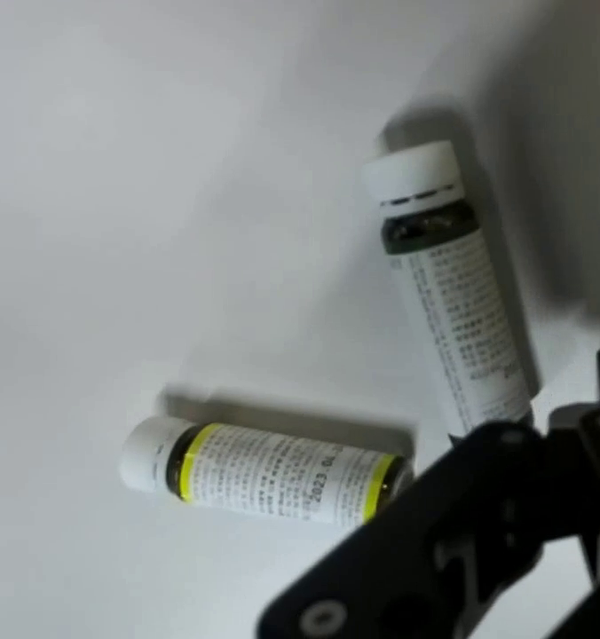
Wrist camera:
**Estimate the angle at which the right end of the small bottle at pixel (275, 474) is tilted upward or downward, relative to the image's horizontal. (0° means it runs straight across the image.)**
11 degrees down.

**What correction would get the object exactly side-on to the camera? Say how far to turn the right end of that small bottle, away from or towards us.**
Turn it 26 degrees away from us.

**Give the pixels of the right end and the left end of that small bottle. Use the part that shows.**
(407, 499) and (123, 446)

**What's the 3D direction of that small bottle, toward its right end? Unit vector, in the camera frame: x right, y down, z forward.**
[0.88, 0.17, -0.44]

